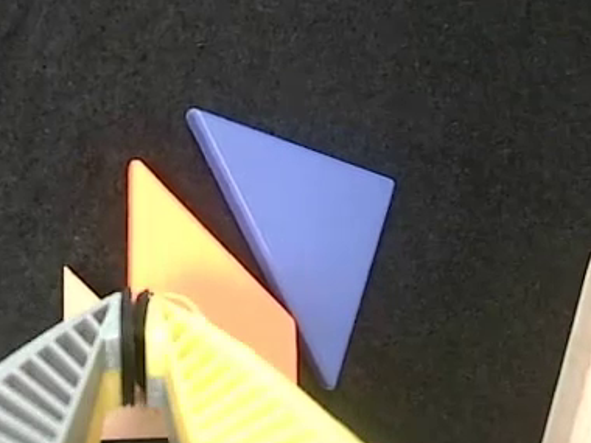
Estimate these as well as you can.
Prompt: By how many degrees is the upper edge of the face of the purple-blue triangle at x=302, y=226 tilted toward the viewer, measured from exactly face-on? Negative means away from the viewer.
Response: -5

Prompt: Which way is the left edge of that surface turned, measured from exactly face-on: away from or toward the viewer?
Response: toward

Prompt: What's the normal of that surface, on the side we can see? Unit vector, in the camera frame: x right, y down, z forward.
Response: x=0.27, y=-0.09, z=-0.96

